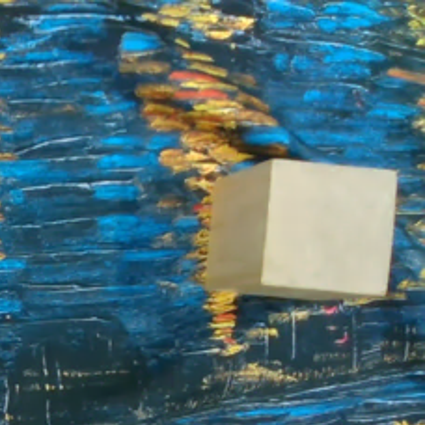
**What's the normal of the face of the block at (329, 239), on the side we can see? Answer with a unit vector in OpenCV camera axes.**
(0.43, -0.14, -0.89)

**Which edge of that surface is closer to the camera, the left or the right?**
the left edge

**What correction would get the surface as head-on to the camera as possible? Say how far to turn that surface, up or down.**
turn it 7° down

